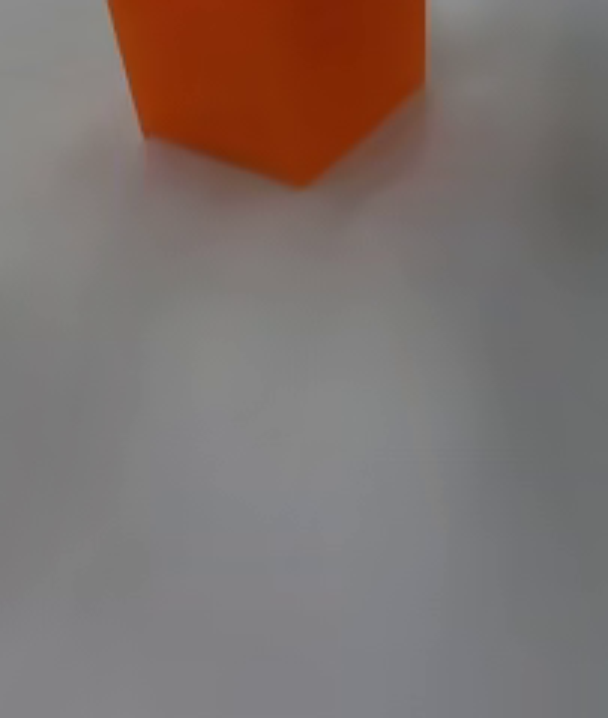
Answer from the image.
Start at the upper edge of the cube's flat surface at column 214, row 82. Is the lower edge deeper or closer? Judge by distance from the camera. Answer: Deeper.
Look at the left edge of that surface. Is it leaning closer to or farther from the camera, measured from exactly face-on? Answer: Farther.
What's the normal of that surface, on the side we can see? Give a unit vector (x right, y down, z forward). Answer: (-0.55, 0.64, -0.53)
